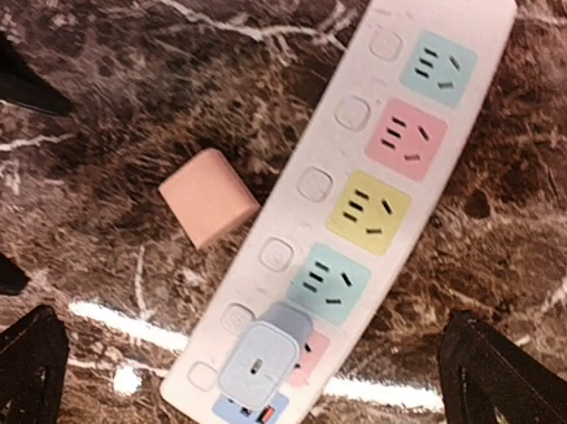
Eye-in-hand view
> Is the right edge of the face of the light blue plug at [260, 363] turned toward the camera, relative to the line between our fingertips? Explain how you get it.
Normal (right, down, forward): x=-0.23, y=-0.03, z=-0.97
Line between the fingertips: x=1.00, y=-0.01, z=0.06
Result: yes
